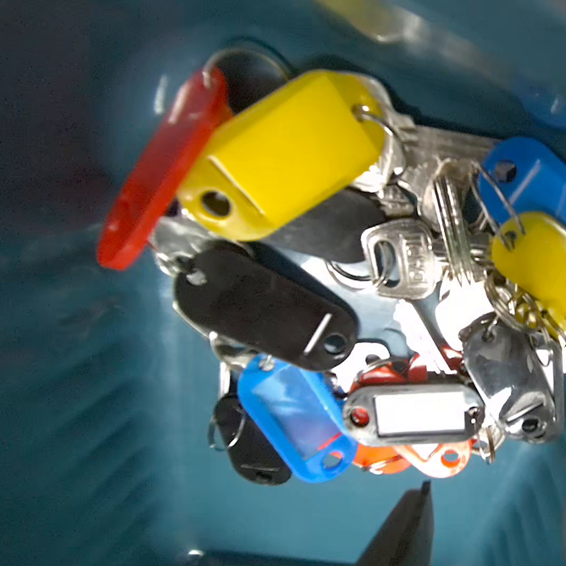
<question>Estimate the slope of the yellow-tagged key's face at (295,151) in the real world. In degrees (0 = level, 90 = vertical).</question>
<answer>11 deg</answer>
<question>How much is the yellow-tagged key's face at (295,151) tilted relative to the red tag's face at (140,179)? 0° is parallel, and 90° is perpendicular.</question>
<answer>49 deg</answer>
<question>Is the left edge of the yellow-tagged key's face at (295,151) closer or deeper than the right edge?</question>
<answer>deeper</answer>
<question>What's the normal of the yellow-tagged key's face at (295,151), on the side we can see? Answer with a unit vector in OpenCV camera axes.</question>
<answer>x=-0.22, y=0.30, z=-0.93</answer>
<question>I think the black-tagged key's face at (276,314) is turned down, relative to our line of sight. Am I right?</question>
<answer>yes</answer>
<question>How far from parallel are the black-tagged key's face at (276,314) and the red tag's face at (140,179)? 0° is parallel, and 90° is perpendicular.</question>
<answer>53 deg</answer>
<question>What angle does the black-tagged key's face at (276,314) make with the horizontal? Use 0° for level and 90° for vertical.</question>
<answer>22 deg</answer>
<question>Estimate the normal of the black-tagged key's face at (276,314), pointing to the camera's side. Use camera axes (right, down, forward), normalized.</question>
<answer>x=-0.08, y=0.19, z=-0.98</answer>
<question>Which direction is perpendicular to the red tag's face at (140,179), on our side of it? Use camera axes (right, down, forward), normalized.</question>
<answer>x=-0.78, y=-0.21, z=-0.59</answer>
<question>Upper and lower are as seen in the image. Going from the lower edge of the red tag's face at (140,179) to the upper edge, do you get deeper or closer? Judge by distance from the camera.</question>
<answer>deeper</answer>
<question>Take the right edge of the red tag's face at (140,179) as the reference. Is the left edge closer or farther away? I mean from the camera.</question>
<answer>farther away</answer>
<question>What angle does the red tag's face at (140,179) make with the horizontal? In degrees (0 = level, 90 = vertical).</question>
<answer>48 deg</answer>
